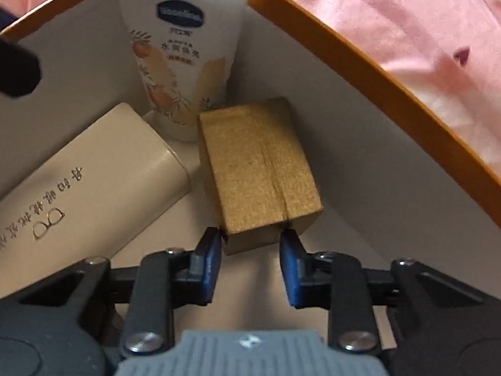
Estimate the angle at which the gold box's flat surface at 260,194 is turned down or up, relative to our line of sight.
up by 20°
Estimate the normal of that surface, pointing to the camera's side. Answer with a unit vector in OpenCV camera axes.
(0.06, -0.35, -0.93)
